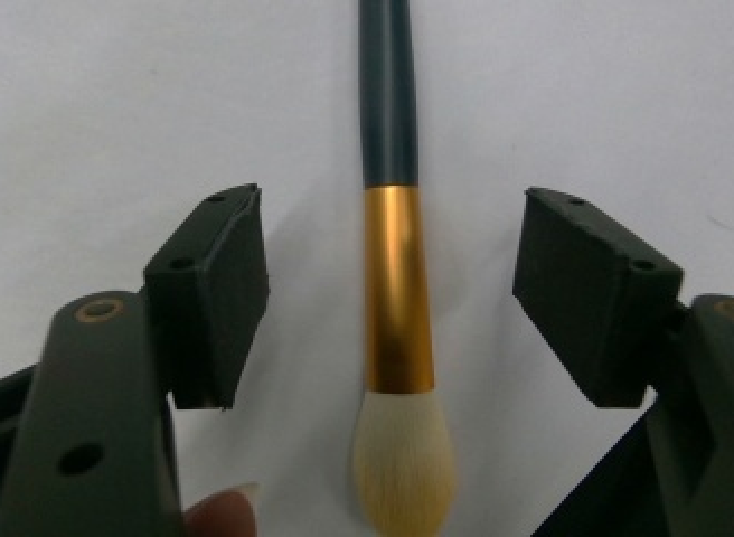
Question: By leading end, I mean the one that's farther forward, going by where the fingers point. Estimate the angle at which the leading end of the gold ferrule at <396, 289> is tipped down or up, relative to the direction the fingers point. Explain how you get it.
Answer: Ends: upper <391, 187>; lower <401, 392>
Axis, lower to upper (right, down, forward): (-0.05, -1.00, -0.01)
Fingers: (0.00, -0.30, 0.95)
Result: 73° up

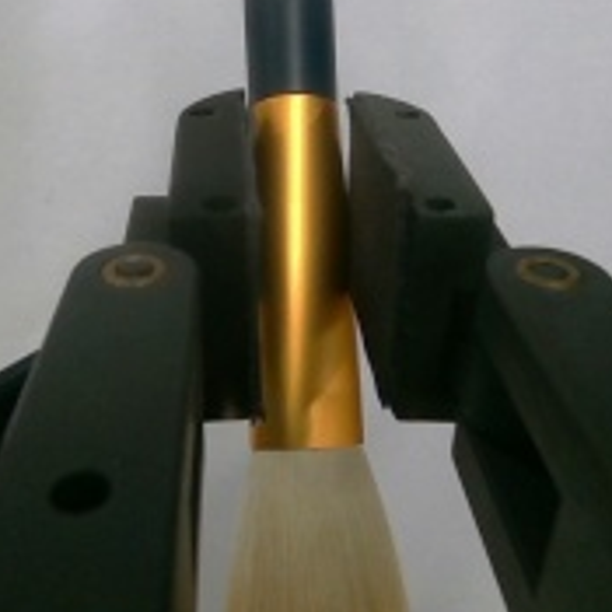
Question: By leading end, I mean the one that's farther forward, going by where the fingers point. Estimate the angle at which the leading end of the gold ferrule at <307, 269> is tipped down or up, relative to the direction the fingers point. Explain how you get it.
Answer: Ends: upper <298, 94>; lower <315, 448>
Axis, lower to upper (right, down, forward): (-0.04, -0.99, 0.13)
Fingers: (-0.06, -0.39, 0.92)
Result: 59° up

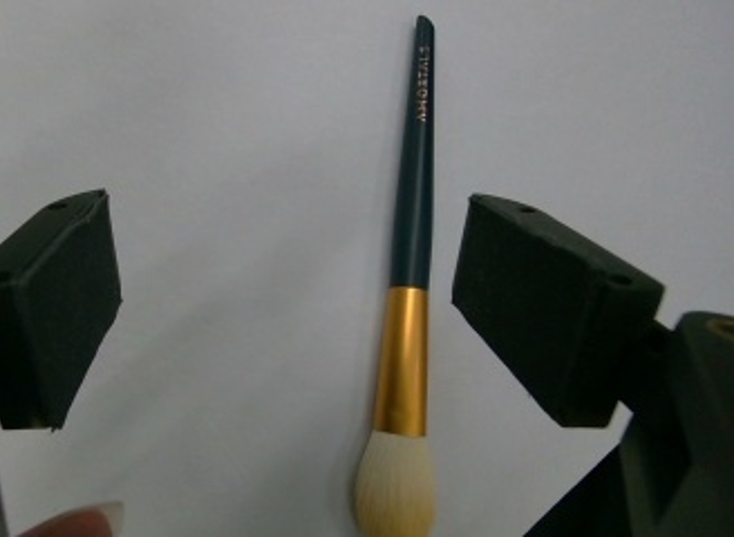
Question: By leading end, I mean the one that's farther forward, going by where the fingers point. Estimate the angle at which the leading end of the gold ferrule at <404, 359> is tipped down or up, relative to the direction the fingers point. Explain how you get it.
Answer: Ends: upper <408, 287>; lower <400, 435>
Axis, lower to upper (right, down, forward): (0.06, -0.97, 0.22)
Fingers: (-0.21, -0.30, 0.93)
Result: 61° up

